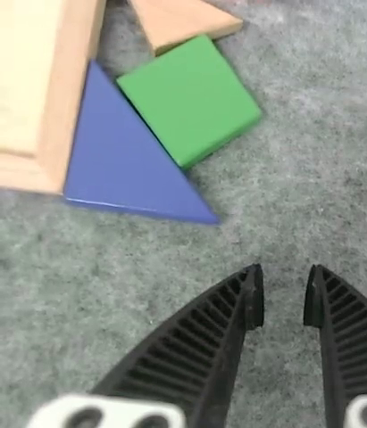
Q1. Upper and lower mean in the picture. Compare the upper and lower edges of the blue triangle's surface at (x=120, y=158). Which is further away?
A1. the upper edge

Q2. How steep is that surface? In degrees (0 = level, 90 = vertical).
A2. 2°

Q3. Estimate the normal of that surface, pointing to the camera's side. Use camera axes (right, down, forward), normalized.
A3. x=-0.03, y=-0.16, z=-0.99

